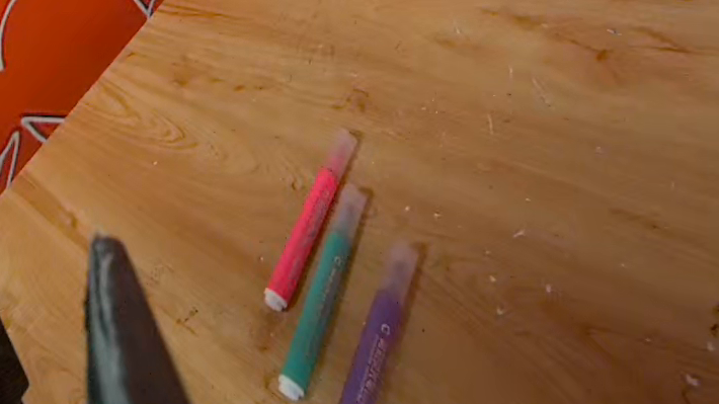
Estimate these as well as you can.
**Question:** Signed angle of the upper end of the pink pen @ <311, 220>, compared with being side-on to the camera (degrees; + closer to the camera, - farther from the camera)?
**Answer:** -27

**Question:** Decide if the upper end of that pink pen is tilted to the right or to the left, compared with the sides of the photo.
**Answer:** To the right

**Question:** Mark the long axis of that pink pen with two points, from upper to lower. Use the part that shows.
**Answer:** <349, 134> and <271, 310>

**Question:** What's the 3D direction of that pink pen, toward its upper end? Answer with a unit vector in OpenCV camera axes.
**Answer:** (0.39, -0.78, 0.49)

